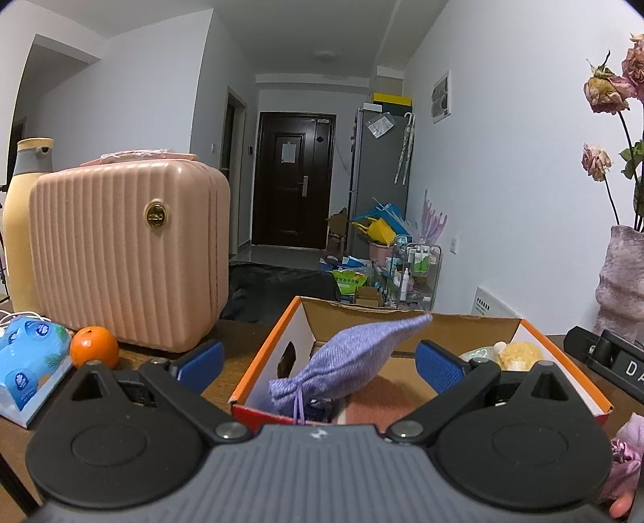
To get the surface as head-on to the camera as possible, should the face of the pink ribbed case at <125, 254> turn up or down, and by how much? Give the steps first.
Normal (right, down, forward): x=0.02, y=0.24, z=-0.97
Result: turn it 15° up
